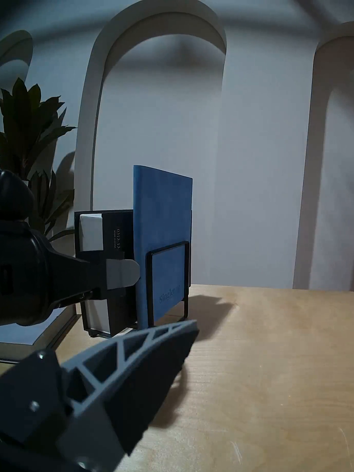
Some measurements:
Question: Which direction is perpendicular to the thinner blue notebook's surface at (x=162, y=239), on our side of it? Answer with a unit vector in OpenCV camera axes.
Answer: (0.90, 0.08, -0.43)

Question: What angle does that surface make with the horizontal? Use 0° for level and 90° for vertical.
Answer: 90°

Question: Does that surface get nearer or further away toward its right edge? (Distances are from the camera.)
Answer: further away

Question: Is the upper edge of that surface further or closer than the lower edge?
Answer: closer

